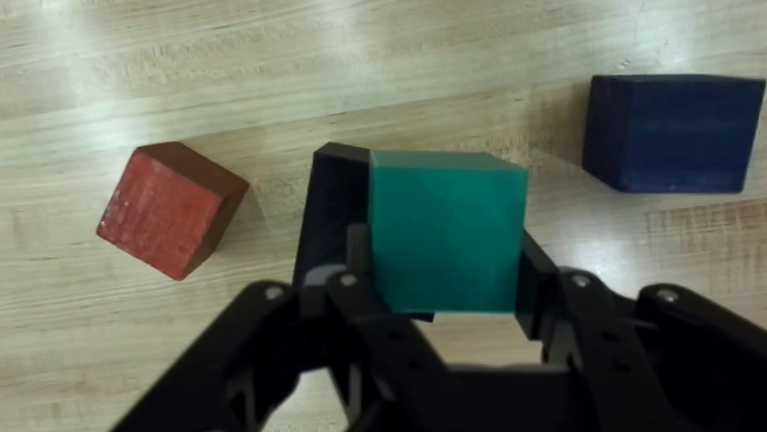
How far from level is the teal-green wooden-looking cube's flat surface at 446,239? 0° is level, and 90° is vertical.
4°

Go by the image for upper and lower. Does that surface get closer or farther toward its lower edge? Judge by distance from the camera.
farther

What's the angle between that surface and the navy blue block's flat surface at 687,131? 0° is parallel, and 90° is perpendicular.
8°

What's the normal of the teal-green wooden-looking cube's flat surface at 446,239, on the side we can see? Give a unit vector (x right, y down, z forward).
x=-0.02, y=0.15, z=-0.99

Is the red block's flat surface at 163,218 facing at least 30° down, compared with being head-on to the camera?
no

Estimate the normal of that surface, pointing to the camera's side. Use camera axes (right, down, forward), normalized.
x=-0.04, y=0.22, z=-0.98

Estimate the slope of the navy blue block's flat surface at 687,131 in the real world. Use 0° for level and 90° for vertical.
5°

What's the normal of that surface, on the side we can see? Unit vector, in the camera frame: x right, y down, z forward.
x=-0.09, y=0.26, z=-0.96

